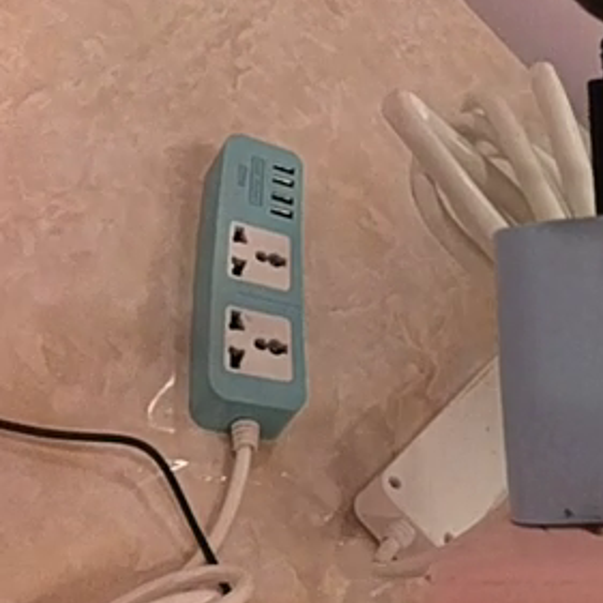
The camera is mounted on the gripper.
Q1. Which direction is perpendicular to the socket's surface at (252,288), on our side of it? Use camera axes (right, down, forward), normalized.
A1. [0.40, -0.52, -0.76]

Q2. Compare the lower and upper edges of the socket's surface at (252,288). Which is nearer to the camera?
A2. The lower edge

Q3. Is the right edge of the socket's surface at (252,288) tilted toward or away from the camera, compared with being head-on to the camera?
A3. Away from the camera

